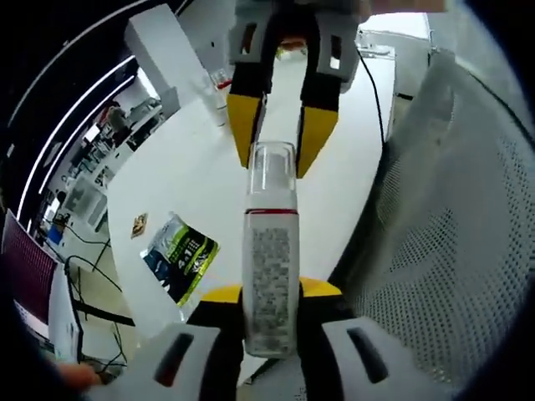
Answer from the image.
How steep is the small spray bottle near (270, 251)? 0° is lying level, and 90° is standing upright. 17 deg
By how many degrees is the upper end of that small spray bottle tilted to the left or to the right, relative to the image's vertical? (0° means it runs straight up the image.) to the right by 2 deg
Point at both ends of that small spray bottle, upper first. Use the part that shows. (273, 142) and (267, 357)
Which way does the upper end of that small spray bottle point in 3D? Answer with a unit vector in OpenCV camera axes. x=0.03, y=-0.95, z=0.30
